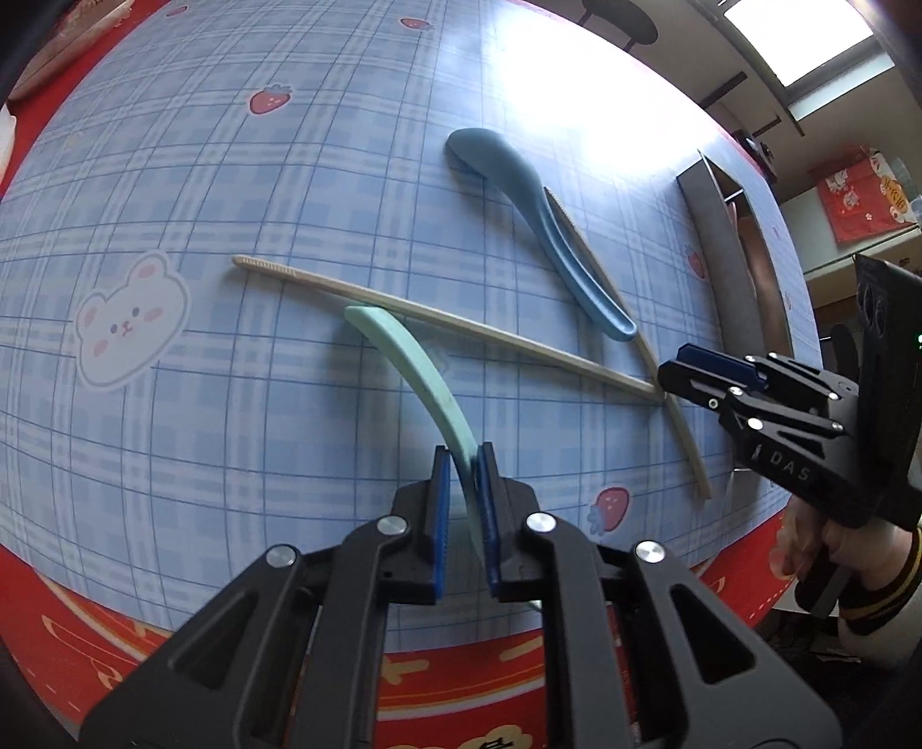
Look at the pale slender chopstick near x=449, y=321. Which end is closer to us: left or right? Left.
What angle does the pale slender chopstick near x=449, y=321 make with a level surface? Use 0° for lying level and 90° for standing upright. 0 degrees.
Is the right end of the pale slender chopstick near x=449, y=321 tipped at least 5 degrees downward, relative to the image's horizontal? Yes.
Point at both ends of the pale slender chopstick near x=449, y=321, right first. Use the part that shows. x=663, y=396 and x=232, y=258
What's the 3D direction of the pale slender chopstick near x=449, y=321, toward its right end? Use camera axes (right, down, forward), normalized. x=0.92, y=0.26, z=0.29
